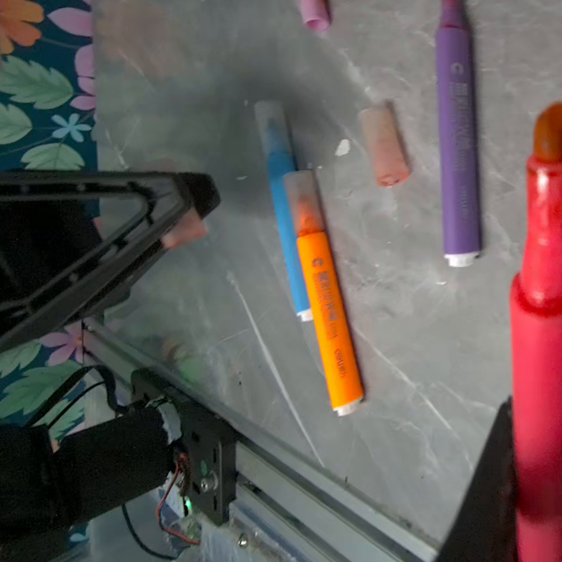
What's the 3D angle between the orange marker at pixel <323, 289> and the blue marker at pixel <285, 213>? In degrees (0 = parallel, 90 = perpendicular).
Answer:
3 deg.
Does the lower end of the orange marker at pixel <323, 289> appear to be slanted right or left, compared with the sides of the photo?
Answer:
Right.
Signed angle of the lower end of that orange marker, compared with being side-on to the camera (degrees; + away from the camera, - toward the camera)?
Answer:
-6
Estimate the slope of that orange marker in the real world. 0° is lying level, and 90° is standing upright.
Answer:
0 deg.
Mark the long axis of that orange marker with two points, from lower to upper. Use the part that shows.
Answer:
<350, 412> and <297, 171>
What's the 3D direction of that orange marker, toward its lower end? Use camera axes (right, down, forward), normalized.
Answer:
(0.23, 0.96, -0.14)
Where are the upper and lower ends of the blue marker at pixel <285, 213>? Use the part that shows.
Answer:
<268, 101> and <301, 323>
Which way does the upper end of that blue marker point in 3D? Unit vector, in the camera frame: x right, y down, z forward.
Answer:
(-0.18, -0.98, 0.12)
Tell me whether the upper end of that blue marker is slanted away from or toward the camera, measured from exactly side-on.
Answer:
Away.
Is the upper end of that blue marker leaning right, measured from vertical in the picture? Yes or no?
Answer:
No.
